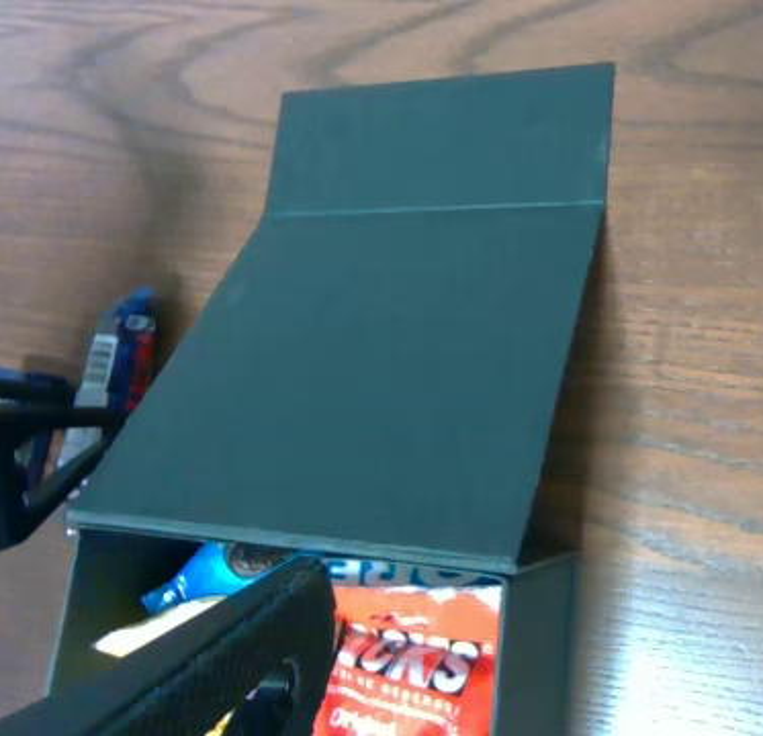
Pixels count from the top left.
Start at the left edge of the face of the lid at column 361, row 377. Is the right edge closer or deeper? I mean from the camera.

Closer

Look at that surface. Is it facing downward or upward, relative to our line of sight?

Up

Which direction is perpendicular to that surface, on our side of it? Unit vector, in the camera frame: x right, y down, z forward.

(-0.42, -0.59, -0.69)

